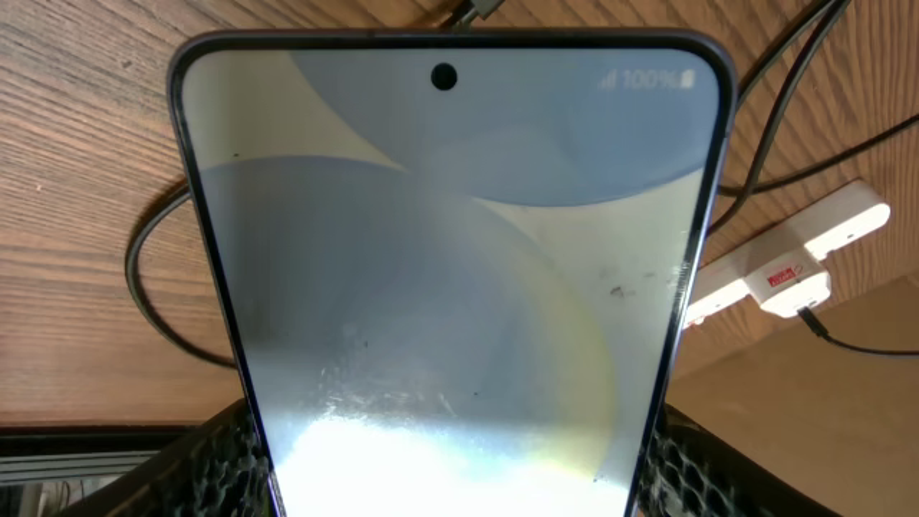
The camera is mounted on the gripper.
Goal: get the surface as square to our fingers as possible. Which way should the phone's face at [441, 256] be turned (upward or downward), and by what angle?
0°

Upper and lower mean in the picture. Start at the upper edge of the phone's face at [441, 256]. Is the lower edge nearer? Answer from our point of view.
nope

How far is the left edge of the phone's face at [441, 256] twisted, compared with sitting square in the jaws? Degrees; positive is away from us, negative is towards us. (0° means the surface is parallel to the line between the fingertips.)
3

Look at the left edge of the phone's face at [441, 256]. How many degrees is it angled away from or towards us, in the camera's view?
away from us by 6°

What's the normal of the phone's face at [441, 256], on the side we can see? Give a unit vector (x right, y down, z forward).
[-0.06, 0.44, -0.90]

